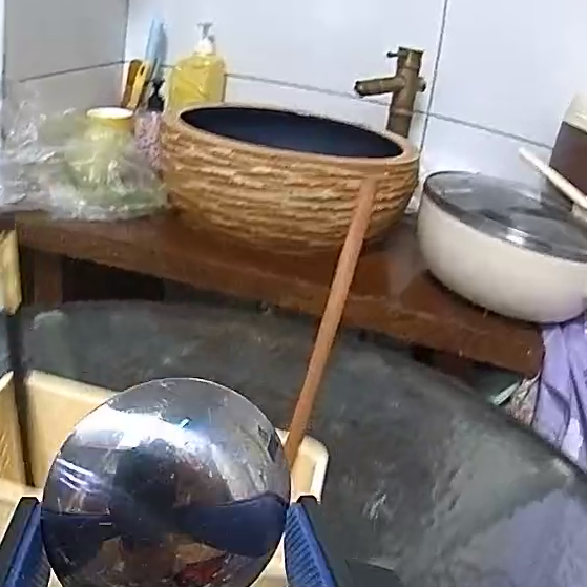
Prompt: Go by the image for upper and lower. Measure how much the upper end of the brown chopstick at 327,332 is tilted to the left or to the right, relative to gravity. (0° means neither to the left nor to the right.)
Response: 4 degrees to the right

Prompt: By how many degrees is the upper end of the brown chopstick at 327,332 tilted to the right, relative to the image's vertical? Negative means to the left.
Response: 17

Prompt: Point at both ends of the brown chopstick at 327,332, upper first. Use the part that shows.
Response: 370,178 and 278,485

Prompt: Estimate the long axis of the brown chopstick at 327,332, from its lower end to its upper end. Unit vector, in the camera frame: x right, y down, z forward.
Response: x=0.28, y=-0.96, z=0.02

